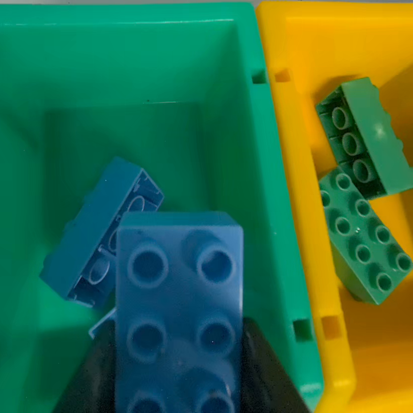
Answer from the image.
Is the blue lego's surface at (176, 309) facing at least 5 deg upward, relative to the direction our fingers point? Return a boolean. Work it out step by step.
Normal (right, down, forward): [0.13, 0.15, -0.98]
Fingers: [-0.09, -0.60, 0.79]
Result: true
